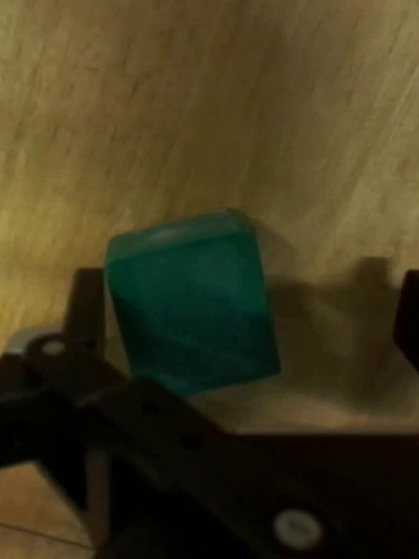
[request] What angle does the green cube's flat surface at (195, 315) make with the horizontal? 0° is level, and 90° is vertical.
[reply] 2°.
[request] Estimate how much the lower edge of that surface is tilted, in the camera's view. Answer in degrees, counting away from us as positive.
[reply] 15
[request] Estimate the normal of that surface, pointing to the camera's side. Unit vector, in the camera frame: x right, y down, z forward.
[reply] x=0.07, y=0.20, z=-0.98
